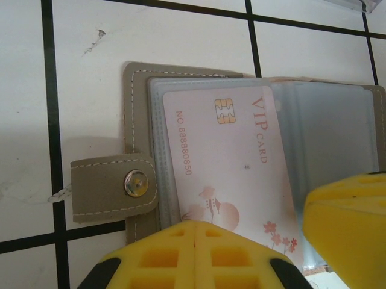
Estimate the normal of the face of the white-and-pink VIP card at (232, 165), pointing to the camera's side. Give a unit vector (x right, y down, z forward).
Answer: x=0.34, y=-0.13, z=-0.93
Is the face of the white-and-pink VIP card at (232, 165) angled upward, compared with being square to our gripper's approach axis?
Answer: yes
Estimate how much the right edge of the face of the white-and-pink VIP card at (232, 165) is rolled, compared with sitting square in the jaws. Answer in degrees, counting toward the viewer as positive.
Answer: -20
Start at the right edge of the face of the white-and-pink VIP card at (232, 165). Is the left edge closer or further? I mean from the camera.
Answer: closer
